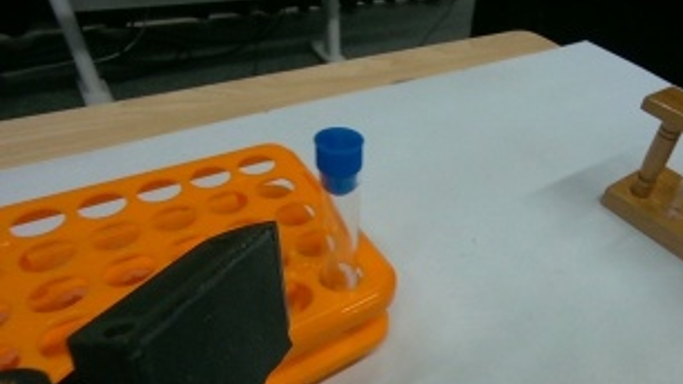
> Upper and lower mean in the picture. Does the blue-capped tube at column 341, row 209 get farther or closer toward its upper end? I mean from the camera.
Closer
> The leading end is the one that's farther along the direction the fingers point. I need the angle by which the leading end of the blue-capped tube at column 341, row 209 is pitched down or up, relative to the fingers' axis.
Down by 66 deg
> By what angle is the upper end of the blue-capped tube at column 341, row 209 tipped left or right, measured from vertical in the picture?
Left by 2 deg
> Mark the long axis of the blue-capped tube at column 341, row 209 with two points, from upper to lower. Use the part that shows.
column 339, row 128 and column 343, row 289
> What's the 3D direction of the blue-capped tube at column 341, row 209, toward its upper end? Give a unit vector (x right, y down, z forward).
(-0.01, -0.77, -0.64)
